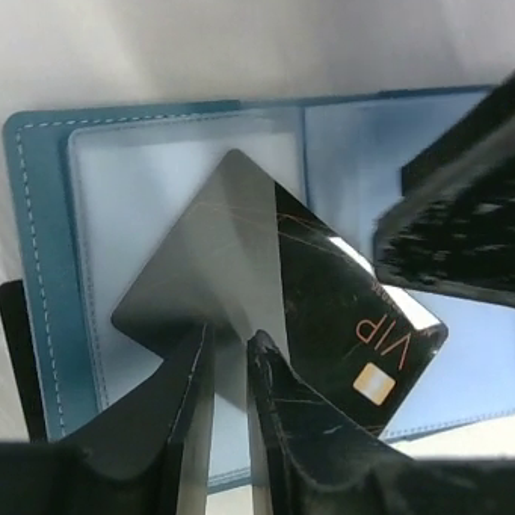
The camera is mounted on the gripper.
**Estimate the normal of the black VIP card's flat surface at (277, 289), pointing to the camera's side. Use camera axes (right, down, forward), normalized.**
x=0.33, y=0.07, z=-0.94

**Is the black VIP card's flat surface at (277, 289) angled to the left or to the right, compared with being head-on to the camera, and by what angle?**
22 degrees right.

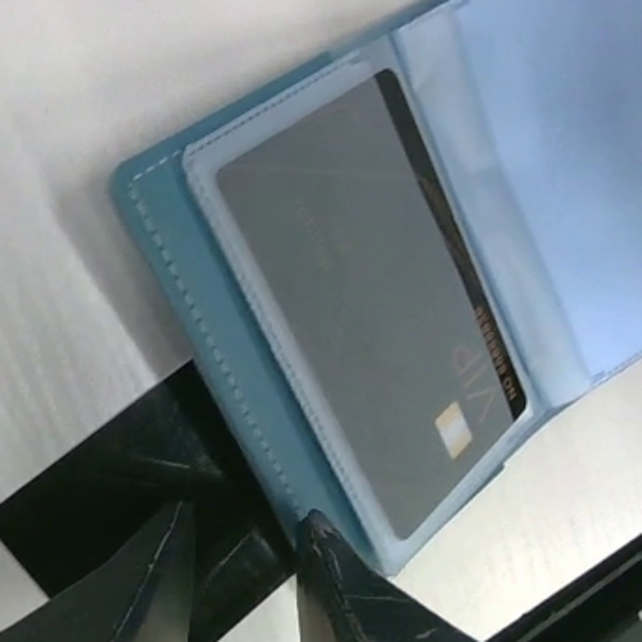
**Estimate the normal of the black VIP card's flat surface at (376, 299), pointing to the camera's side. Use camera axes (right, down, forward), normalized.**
x=0.57, y=-0.05, z=-0.82

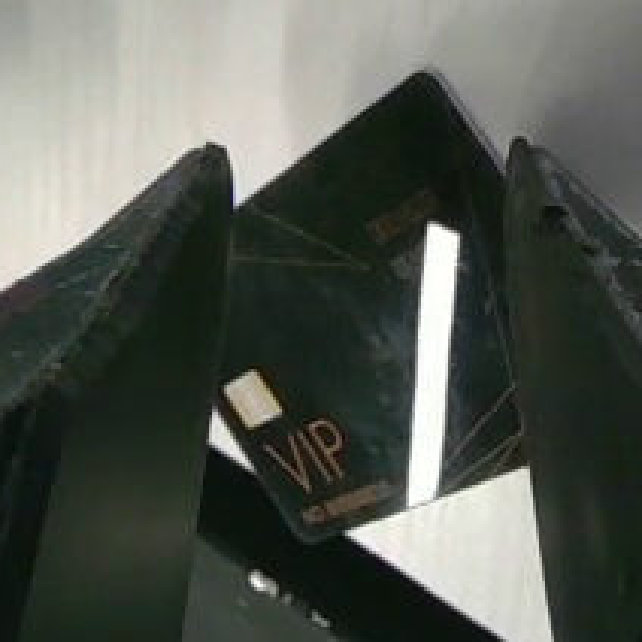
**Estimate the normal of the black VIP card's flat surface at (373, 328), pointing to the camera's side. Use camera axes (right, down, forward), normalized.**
x=-0.62, y=0.49, z=-0.61

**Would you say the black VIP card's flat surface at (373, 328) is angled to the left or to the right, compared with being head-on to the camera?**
Left.

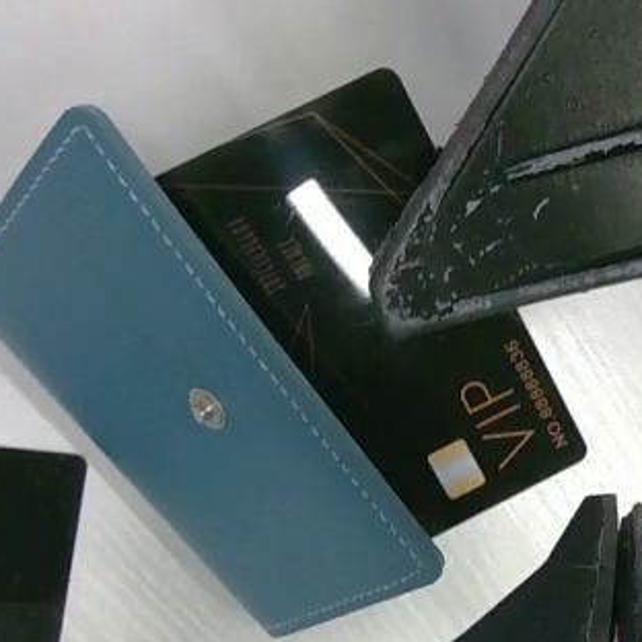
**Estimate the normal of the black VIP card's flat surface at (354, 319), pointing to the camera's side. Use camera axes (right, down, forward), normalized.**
x=-0.12, y=0.10, z=-0.99

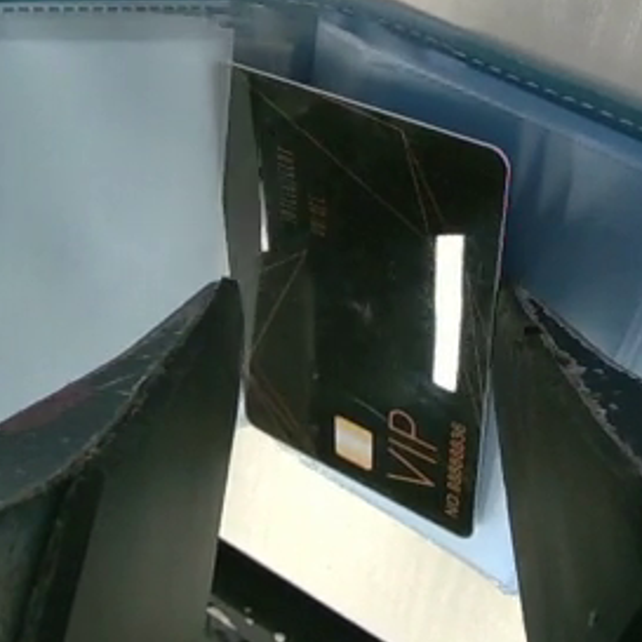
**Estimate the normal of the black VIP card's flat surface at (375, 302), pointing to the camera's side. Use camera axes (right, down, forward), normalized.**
x=-0.52, y=0.51, z=-0.69

